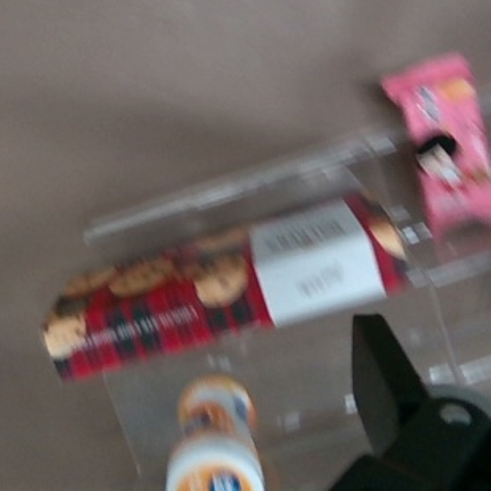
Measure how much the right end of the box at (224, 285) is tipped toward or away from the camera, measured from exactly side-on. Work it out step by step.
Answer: Ends: right (398, 235); left (43, 335)
Axis, left to right (right, down, forward): (0.96, -0.27, -0.07)
Result: Toward the camera by 7 degrees
